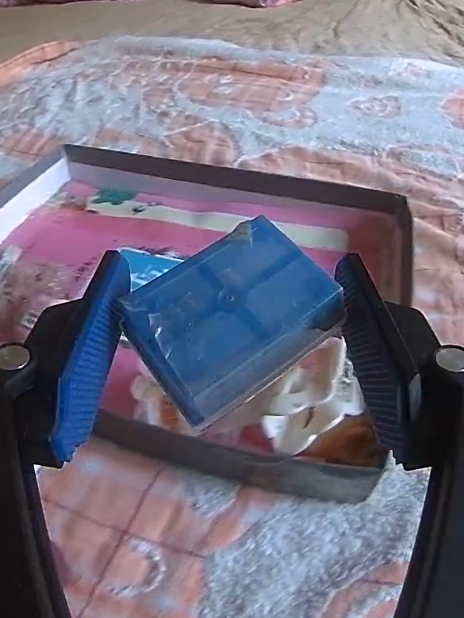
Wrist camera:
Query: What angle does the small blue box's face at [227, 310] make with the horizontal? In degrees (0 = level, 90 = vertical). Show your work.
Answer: Normal (right, down, forward): [-0.06, -0.46, -0.89]
Up: [-0.02, -0.69, -0.72]
Result: 17°
